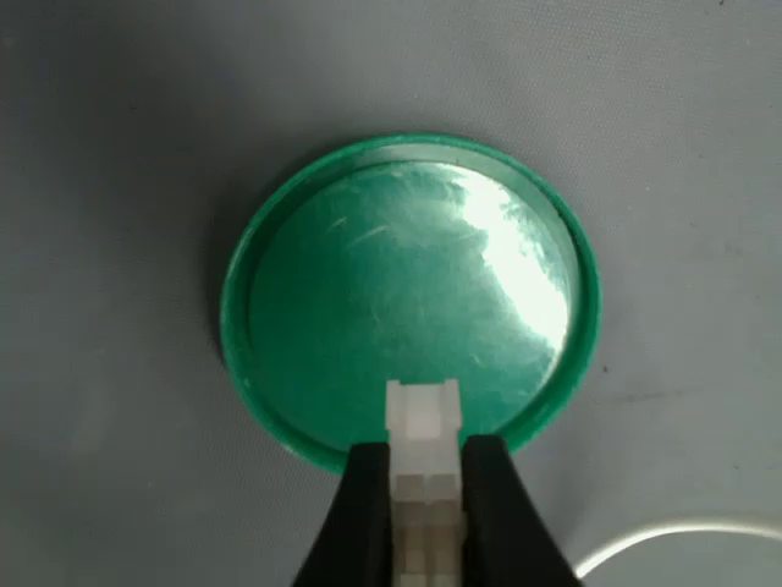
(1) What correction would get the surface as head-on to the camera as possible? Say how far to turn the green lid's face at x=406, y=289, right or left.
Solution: Turn it 2 degrees left.
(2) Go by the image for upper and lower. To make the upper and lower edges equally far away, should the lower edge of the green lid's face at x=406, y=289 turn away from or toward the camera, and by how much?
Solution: Turn it 22 degrees toward the camera.
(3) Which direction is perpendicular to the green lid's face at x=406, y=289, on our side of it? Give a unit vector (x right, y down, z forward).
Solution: (0.01, 0.38, -0.93)
